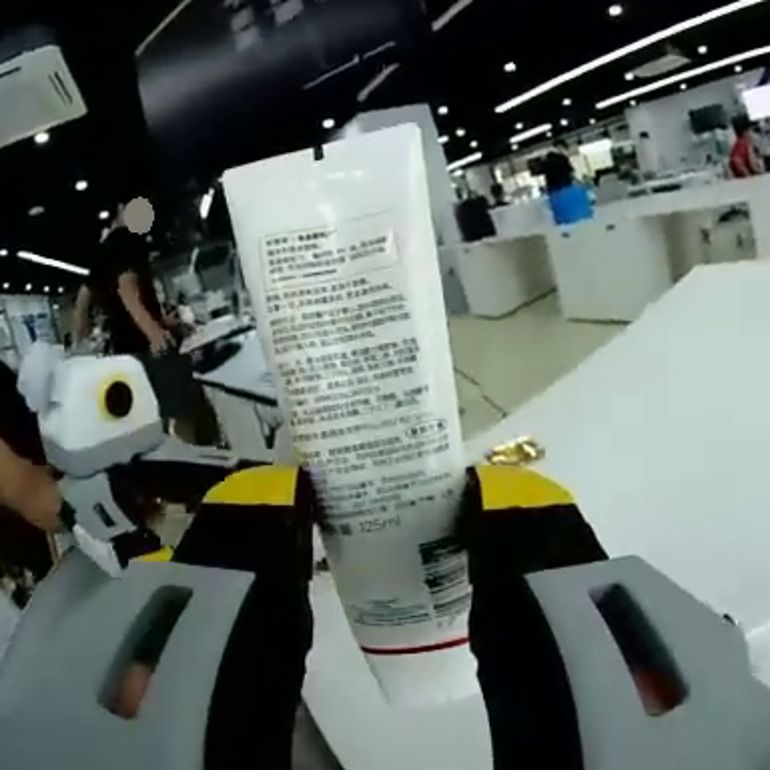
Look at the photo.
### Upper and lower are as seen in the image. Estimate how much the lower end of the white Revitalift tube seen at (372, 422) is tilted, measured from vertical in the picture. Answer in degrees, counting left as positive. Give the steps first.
Ends: lower (424, 702); upper (333, 132)
Result: -9

